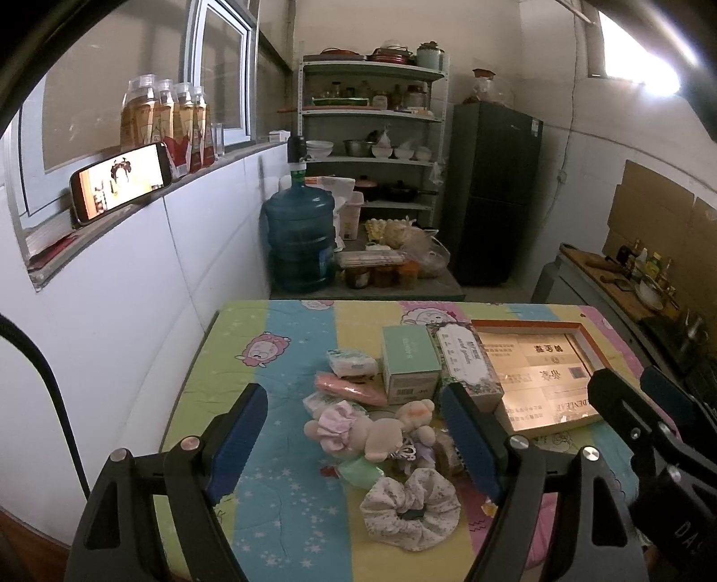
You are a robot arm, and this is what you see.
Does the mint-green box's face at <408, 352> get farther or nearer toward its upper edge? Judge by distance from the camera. farther
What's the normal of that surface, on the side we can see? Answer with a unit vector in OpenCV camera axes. (-0.03, -0.84, -0.55)
